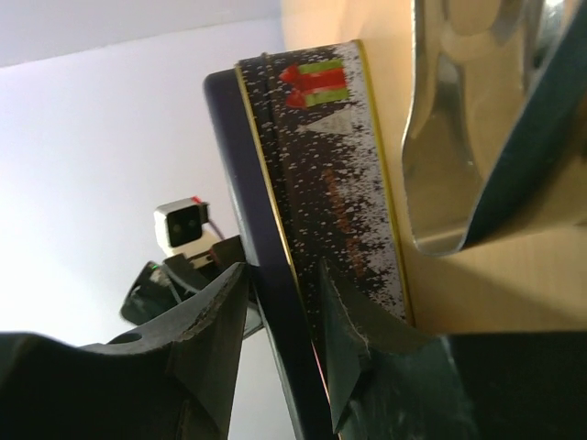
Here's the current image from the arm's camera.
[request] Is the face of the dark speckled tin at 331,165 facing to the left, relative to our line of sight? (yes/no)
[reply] No.
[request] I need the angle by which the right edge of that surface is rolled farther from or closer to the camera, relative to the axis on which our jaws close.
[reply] Farther by 8 degrees.
